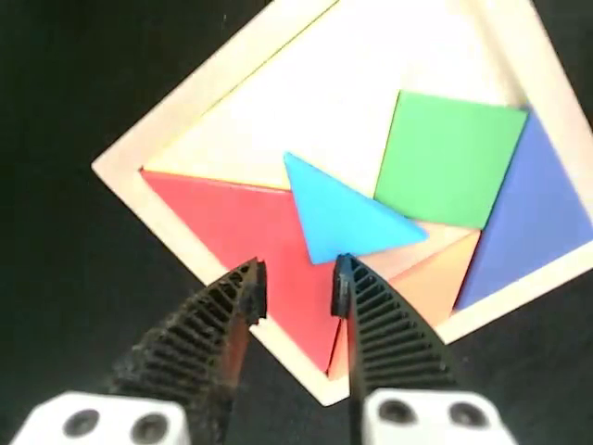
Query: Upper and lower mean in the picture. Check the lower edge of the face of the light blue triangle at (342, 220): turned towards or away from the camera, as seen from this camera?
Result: away
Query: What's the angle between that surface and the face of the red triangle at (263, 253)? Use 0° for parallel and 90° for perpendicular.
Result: 3 degrees
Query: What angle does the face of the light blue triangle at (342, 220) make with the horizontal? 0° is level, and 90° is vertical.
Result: 4 degrees
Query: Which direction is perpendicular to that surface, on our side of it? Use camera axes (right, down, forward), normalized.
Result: [-0.04, 0.43, -0.90]
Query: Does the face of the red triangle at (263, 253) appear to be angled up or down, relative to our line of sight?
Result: down
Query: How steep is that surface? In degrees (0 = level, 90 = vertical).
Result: 2 degrees
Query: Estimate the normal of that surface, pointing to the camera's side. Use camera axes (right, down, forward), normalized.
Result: [0.00, 0.44, -0.90]
